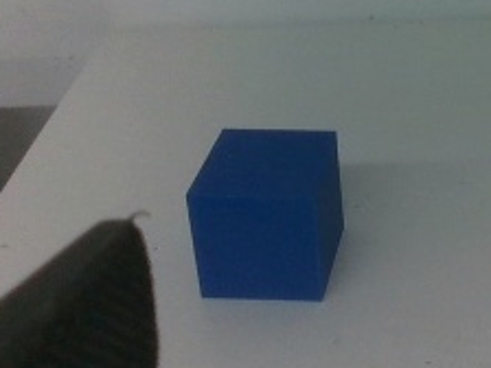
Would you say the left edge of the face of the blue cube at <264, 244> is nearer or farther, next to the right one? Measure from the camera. Farther.
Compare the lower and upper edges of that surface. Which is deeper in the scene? Lower.
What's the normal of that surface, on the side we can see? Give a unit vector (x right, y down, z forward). [-0.24, 0.62, -0.75]
